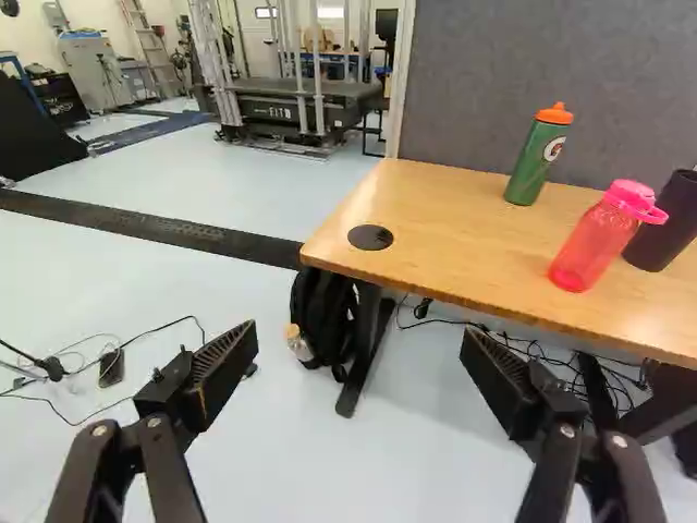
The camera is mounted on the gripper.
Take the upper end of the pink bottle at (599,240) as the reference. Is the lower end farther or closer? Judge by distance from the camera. Farther.
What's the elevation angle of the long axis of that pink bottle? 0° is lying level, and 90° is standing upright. 88°.
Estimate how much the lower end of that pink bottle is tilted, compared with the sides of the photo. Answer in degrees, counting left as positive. 38
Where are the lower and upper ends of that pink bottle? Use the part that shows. (560,287) and (642,184)
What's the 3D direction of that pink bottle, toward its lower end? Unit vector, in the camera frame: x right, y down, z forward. x=-0.01, y=0.76, z=0.66
